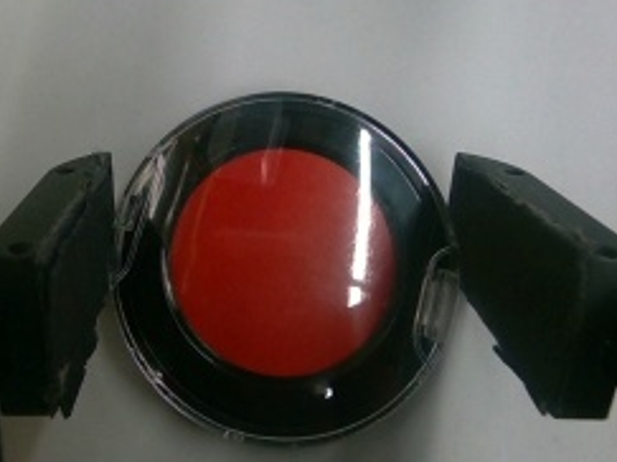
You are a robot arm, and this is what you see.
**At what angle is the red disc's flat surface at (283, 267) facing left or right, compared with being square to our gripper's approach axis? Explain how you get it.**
Normal (right, down, forward): (0.11, -0.07, -0.99)
Fingers: (-0.12, -0.44, 0.89)
Result: 2° left.

